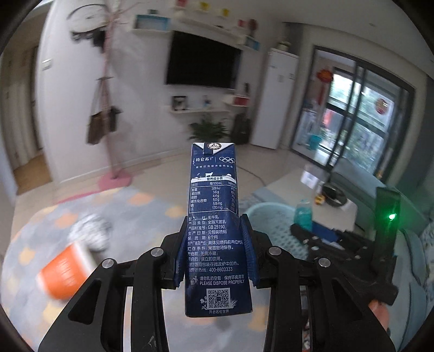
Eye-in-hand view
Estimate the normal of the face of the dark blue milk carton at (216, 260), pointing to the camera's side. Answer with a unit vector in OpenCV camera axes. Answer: [0.07, -0.57, -0.82]
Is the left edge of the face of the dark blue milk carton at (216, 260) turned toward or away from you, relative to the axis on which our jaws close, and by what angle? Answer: Toward me by 3 degrees.
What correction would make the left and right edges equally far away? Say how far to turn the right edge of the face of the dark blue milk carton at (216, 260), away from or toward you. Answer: Turn it toward me by 4 degrees.
